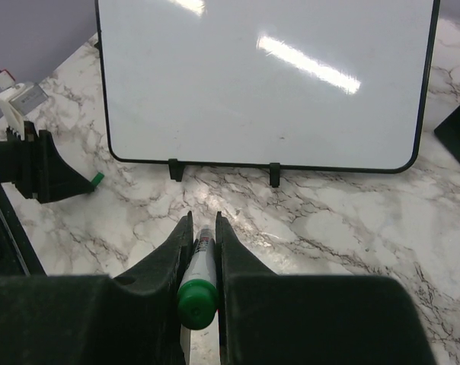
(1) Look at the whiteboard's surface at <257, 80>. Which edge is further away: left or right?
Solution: Left.
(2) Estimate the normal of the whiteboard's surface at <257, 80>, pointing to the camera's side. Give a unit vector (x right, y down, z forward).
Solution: x=-0.26, y=0.23, z=-0.94
